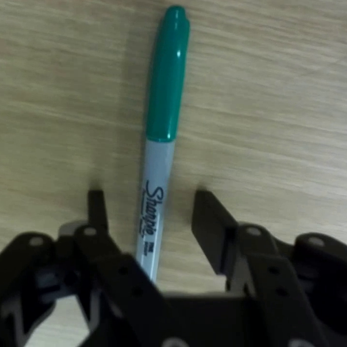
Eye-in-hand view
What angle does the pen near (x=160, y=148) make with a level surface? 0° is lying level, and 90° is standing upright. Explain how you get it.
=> Ends: lower (x=145, y=279); upper (x=176, y=6)
Axis, upper to lower (right, down, forward): (-0.12, 0.93, 0.36)
Up: (0.25, 0.38, -0.89)
Result: 0°.
